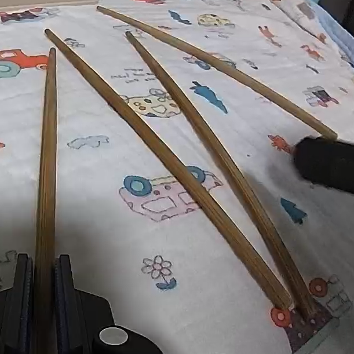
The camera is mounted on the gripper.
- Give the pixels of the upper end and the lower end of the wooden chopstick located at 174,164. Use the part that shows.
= 43,31 and 288,309
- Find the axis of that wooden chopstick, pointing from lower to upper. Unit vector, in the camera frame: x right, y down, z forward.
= x=-0.61, y=-0.70, z=0.37
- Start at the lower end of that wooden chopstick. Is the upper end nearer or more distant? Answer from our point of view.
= more distant
